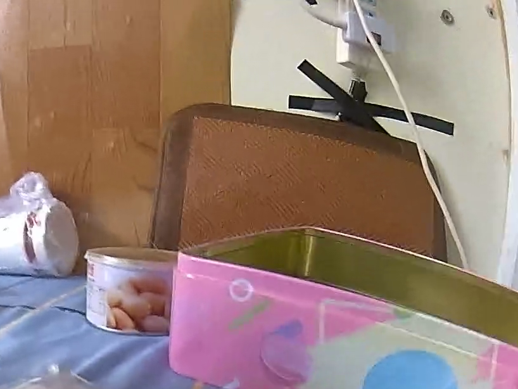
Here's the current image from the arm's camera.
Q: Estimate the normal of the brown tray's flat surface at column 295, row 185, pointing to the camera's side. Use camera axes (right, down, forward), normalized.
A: [0.09, -0.21, -0.97]
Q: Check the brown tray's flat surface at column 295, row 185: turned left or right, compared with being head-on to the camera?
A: right
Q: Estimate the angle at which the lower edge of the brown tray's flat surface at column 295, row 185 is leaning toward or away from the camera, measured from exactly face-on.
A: toward by 13 deg
